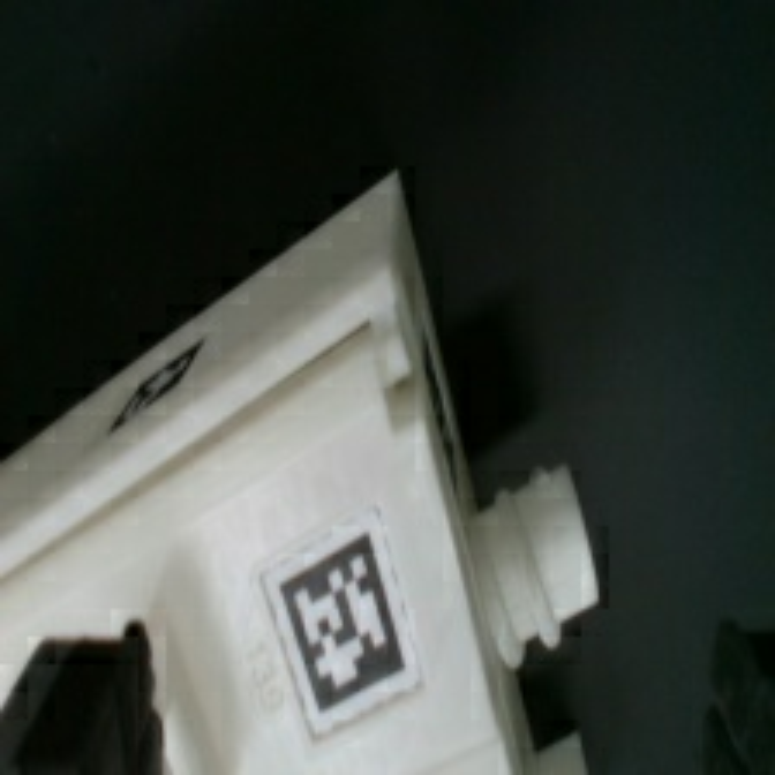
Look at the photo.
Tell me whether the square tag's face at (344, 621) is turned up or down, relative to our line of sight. Down
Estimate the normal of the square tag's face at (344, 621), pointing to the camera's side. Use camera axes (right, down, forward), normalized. x=-0.06, y=0.37, z=-0.93
